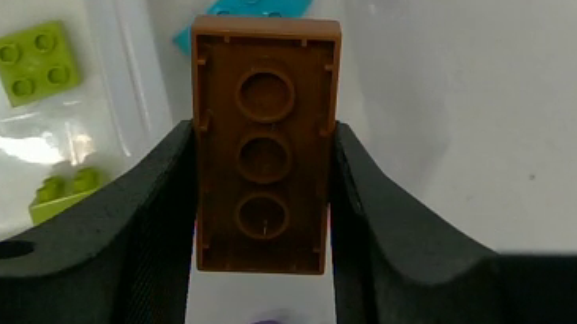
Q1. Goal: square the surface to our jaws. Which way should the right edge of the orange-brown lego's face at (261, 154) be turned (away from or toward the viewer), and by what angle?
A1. Turn it 2 deg away from the viewer.

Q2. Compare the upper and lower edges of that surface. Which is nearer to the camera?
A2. The upper edge.

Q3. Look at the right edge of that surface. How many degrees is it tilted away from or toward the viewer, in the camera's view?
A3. 6 deg toward the viewer.

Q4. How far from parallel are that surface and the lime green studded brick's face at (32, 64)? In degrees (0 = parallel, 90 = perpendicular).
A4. 23 deg.

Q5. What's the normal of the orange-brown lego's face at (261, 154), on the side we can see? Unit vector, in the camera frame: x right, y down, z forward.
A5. x=-0.06, y=0.46, z=-0.89

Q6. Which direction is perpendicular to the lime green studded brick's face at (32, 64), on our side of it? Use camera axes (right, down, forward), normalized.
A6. x=0.26, y=0.21, z=-0.94

